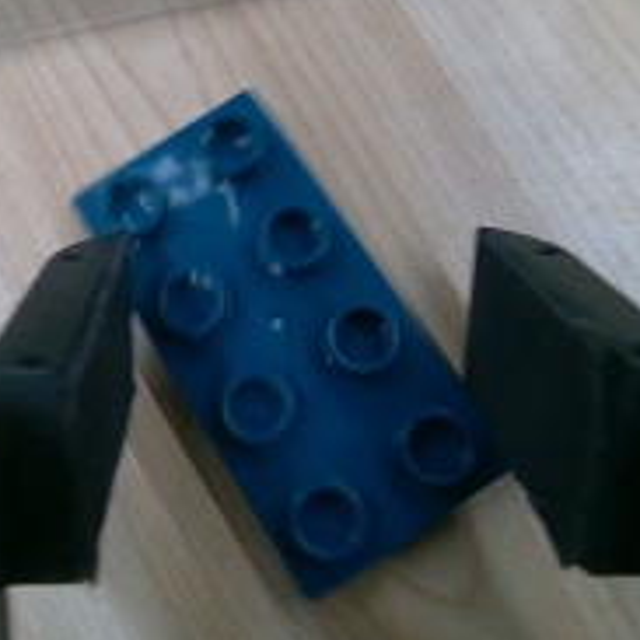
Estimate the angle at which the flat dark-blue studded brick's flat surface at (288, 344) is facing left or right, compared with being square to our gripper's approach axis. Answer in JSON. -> {"direction": "left", "degrees": 6}
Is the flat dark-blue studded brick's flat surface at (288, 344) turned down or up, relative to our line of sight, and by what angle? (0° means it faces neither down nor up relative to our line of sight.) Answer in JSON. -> {"direction": "up", "degrees": 8}
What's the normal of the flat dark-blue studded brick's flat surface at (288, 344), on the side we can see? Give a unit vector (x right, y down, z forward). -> x=0.02, y=-0.16, z=-0.99
